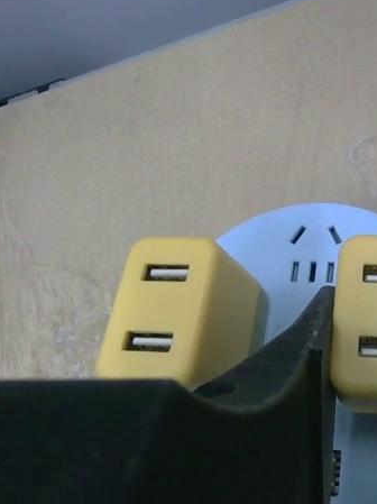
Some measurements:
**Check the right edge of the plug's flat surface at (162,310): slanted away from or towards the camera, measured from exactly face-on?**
towards

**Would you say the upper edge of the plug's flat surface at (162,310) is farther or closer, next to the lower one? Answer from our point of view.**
farther

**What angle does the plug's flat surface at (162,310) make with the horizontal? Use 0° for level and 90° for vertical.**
10 deg

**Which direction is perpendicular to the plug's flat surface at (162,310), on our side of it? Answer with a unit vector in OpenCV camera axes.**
x=-0.38, y=-0.46, z=-0.80

